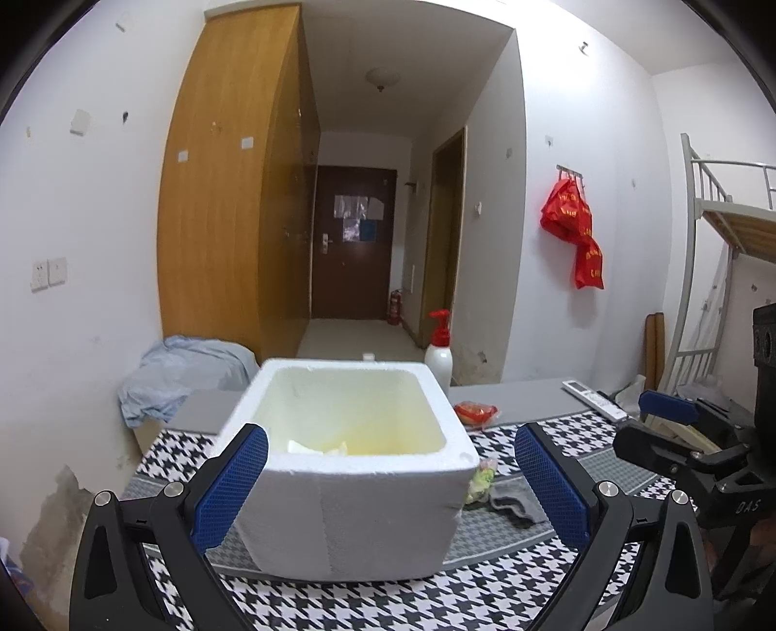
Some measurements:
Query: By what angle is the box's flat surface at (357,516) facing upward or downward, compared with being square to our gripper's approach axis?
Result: downward by 3°
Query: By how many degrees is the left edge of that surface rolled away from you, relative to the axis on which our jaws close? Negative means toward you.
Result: -6
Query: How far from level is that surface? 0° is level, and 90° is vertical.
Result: 90°
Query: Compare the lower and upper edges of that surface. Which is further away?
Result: the lower edge
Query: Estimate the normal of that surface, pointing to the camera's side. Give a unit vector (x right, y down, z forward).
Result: x=0.11, y=0.23, z=-0.97
